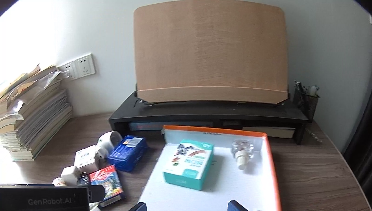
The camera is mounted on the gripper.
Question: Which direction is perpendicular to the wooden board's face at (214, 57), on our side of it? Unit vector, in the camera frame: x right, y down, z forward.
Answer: x=-0.12, y=0.16, z=-0.98

